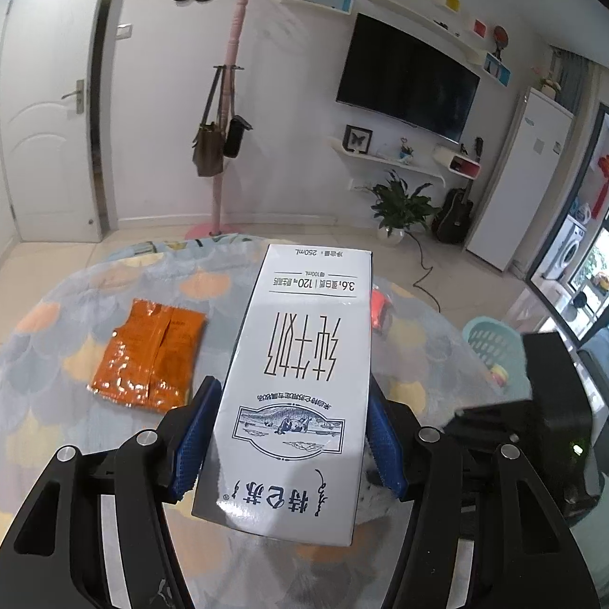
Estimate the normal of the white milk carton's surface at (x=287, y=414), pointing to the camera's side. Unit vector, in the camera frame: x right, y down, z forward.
x=-0.04, y=-0.59, z=-0.81

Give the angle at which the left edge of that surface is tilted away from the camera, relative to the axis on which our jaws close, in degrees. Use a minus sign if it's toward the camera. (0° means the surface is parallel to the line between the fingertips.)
5

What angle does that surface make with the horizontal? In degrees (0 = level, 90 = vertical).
19°

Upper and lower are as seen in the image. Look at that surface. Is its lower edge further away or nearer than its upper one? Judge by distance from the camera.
nearer

